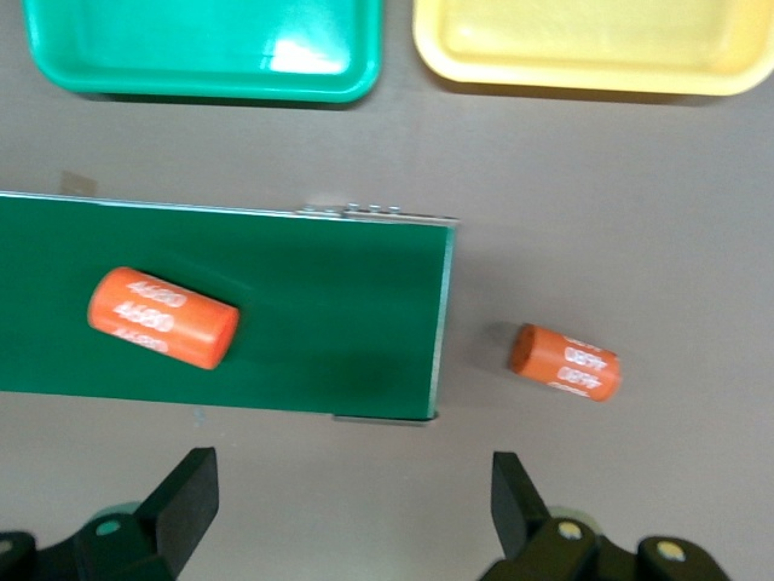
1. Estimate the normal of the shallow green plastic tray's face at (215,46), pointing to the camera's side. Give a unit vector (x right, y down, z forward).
[-0.01, 0.23, -0.97]
